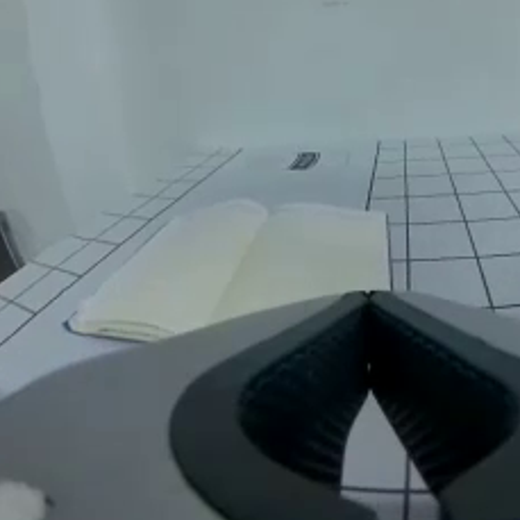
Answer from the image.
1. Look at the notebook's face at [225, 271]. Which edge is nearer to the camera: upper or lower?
the lower edge
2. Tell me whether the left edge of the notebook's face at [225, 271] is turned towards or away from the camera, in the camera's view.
away
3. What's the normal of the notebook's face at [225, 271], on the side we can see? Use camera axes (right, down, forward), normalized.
[-0.25, -0.77, -0.59]
